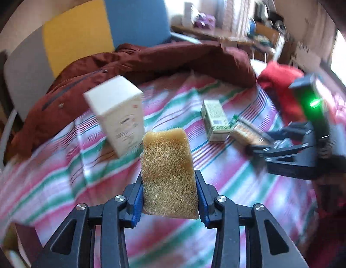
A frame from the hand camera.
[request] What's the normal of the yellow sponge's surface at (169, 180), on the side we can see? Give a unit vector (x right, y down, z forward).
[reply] (-0.10, -0.34, -0.94)
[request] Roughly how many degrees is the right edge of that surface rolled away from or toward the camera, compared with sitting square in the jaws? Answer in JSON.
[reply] {"direction": "toward", "degrees": 8}
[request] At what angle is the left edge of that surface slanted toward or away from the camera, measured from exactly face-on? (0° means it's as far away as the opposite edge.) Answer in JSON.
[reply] {"direction": "away", "degrees": 7}
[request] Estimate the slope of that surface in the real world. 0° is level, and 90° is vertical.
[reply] 18°
